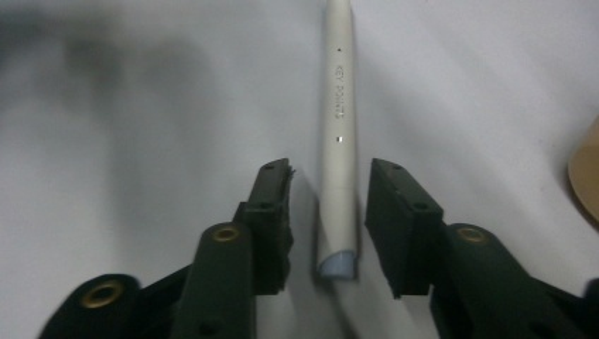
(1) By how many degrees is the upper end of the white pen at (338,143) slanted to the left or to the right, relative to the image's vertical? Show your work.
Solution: Ends: upper (339,0); lower (337,278)
Result: 0°
